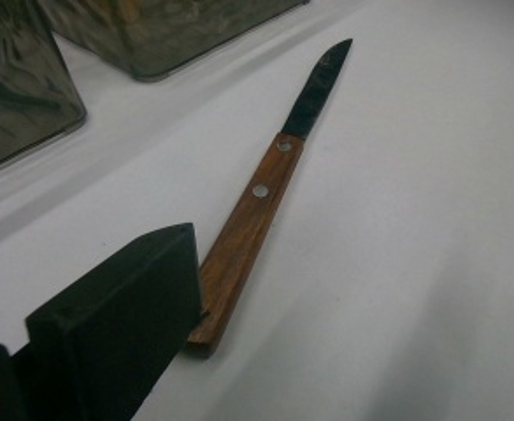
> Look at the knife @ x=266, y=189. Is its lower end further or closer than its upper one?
Closer.
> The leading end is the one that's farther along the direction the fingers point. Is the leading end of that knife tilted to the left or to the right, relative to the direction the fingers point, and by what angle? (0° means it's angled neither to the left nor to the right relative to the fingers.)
13° right.
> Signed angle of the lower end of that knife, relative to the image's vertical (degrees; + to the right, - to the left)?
-26
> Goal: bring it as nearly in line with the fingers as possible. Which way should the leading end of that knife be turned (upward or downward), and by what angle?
Turn it 30° down.
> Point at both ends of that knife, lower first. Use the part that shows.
x=188, y=349 and x=343, y=35
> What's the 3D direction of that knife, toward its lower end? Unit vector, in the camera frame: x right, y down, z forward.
[-0.34, 0.72, -0.60]
